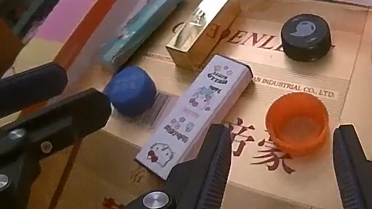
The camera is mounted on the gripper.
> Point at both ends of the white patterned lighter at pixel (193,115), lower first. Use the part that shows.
(150,172) and (238,59)
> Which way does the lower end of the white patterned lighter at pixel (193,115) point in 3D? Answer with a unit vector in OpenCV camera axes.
[-0.61, 0.76, -0.21]
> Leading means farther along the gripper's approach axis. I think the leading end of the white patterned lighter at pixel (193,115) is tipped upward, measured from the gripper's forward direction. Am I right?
yes
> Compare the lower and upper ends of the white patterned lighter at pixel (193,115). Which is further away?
upper
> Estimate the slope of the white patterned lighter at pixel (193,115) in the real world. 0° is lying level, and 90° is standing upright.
0°
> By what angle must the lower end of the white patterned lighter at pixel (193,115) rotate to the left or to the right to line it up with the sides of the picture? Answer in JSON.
{"turn": "right", "degrees": 38}
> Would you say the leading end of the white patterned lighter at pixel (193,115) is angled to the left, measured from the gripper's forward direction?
no
